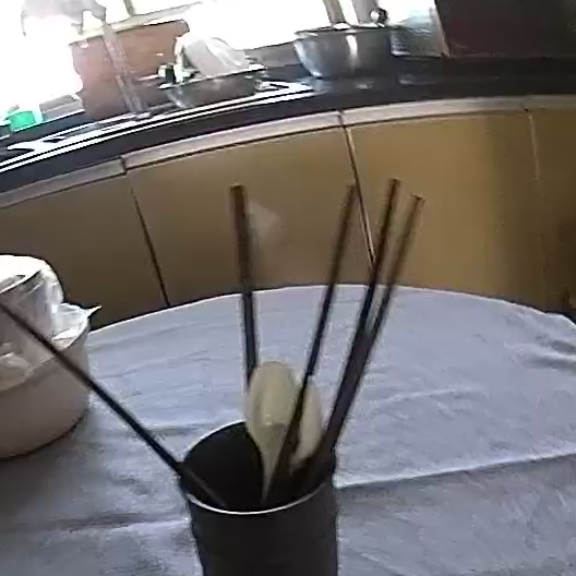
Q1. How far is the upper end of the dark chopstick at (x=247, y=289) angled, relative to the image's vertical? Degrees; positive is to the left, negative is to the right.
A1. 4

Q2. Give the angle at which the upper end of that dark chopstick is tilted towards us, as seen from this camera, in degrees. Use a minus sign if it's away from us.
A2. -10

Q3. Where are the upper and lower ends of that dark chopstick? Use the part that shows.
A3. (x=237, y=184) and (x=251, y=394)

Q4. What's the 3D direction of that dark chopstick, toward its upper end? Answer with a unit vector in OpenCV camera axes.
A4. (-0.04, -0.99, 0.16)

